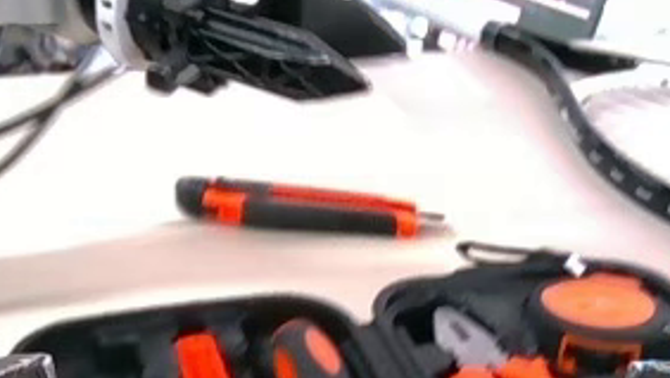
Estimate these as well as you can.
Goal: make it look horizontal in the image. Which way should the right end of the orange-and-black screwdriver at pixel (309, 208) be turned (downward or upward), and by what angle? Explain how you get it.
Ends: right (443, 222); left (176, 195)
Result: Turn it 6° upward.
